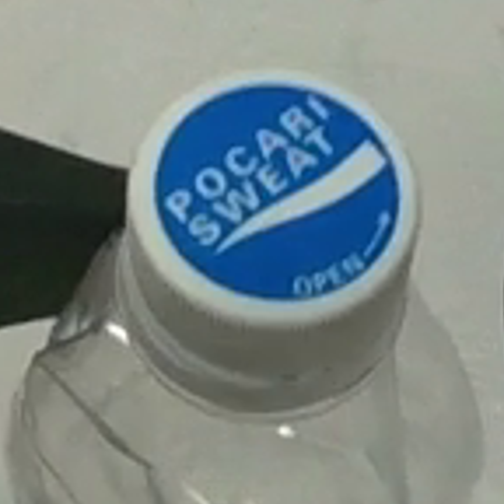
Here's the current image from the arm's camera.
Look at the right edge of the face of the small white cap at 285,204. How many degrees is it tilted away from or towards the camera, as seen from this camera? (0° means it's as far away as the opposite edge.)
Away by 5°.
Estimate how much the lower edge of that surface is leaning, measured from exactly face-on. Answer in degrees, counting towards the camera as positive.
25
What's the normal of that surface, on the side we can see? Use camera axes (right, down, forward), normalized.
(0.06, -0.39, -0.92)
